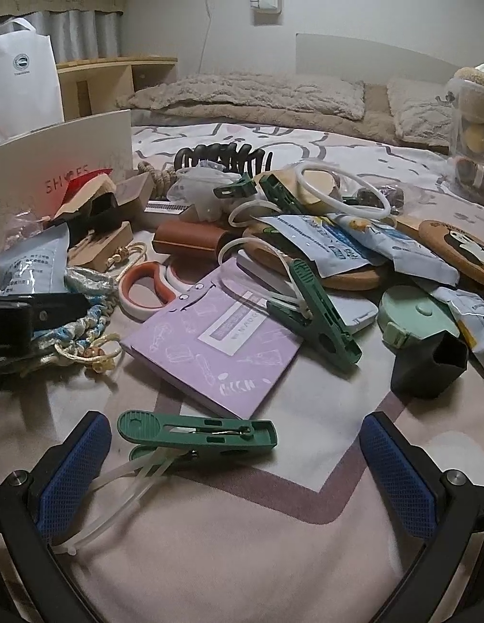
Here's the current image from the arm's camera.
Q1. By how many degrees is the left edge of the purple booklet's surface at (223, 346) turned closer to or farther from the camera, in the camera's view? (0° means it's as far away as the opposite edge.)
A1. closer to the camera by 5 degrees

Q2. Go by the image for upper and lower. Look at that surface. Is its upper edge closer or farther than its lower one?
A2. farther

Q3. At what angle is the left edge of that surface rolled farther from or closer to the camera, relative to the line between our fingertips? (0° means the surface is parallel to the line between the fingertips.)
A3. closer to the camera by 5 degrees

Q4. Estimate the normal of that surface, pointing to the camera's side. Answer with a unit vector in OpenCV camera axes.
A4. x=0.10, y=-0.77, z=-0.63

